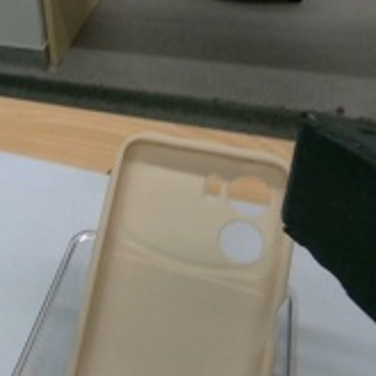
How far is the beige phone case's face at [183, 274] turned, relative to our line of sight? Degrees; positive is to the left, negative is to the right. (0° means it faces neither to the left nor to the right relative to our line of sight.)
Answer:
0
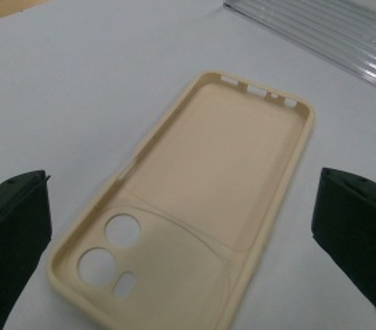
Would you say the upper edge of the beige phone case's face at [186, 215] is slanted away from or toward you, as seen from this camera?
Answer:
away from me
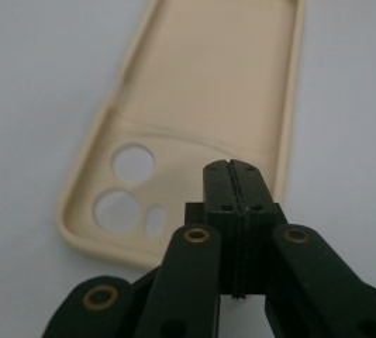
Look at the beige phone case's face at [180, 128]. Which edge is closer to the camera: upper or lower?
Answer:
the lower edge
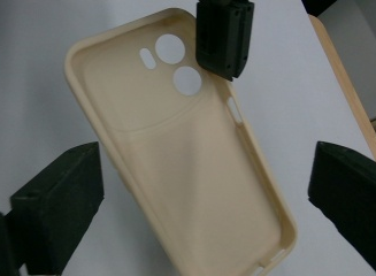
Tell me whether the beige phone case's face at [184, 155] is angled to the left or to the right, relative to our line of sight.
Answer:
to the right
